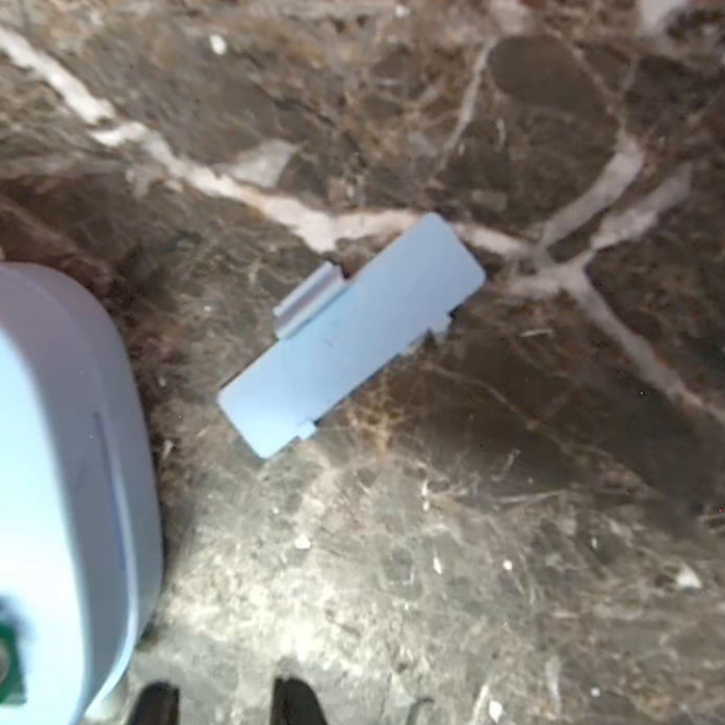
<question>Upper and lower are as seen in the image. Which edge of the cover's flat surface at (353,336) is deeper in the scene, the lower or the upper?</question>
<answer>Lower.</answer>
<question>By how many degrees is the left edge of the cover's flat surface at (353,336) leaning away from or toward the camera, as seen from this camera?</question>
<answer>6° away.</answer>
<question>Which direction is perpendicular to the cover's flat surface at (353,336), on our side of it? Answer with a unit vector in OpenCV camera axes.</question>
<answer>x=-0.09, y=0.17, z=-0.98</answer>
